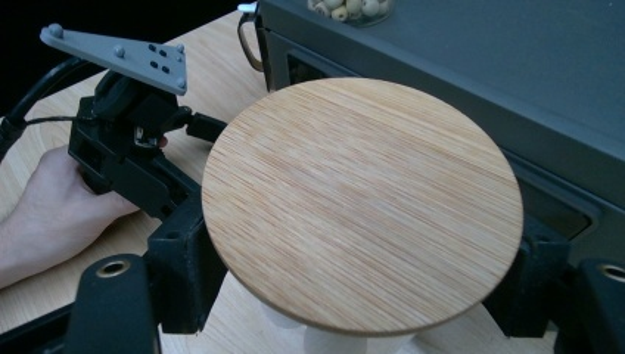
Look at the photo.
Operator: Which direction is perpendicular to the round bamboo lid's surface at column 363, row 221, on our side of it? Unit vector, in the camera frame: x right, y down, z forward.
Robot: x=0.00, y=-0.56, z=-0.83
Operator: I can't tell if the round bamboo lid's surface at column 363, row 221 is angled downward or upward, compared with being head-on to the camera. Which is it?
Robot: Up
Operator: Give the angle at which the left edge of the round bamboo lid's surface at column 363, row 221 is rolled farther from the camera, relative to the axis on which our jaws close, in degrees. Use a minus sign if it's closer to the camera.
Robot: 1
